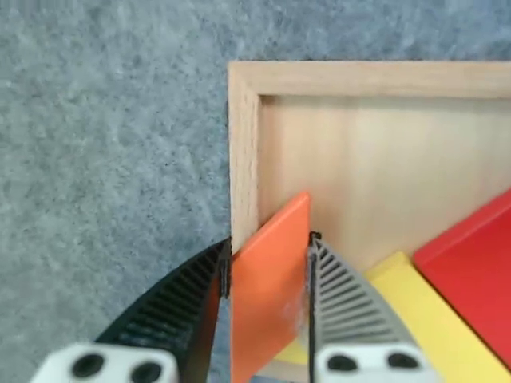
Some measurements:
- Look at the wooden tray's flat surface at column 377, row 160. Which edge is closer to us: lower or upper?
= upper
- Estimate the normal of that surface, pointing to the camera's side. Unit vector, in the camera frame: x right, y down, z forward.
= (-0.22, 0.32, -0.92)
